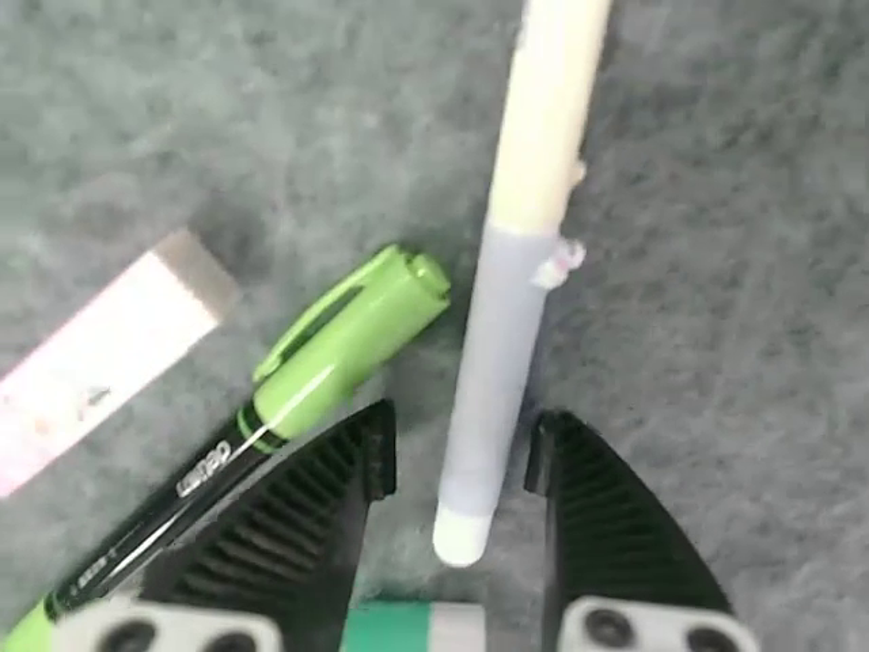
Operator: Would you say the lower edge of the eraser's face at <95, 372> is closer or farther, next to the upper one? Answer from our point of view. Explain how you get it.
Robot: Normal (right, down, forward): (-0.05, 0.38, -0.93)
Result: farther
